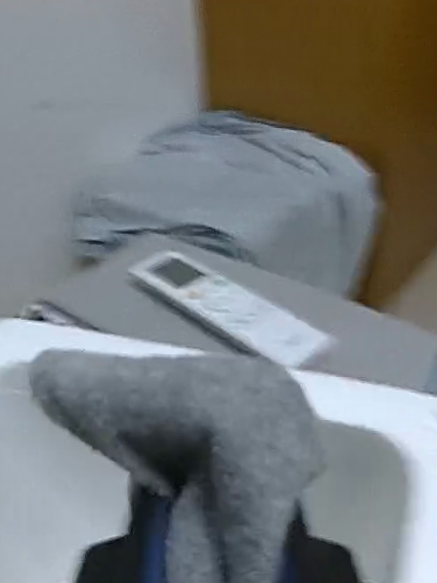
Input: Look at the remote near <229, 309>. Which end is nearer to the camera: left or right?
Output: the right end
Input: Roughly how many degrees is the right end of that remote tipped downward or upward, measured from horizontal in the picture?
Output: downward by 30°
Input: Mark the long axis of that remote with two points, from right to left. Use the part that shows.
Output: <321, 361> and <136, 257>
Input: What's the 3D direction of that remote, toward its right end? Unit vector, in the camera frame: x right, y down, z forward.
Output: (0.68, 0.37, -0.63)
